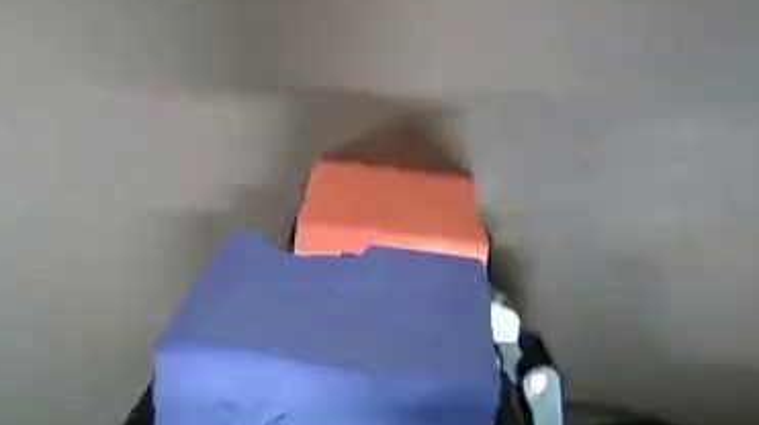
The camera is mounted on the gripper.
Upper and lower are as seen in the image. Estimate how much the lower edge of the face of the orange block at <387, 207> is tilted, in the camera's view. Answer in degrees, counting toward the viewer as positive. 67
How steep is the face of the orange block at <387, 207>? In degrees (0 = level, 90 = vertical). 89 degrees.
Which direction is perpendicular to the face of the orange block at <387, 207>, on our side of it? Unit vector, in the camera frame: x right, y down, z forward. (0.11, -0.92, -0.39)
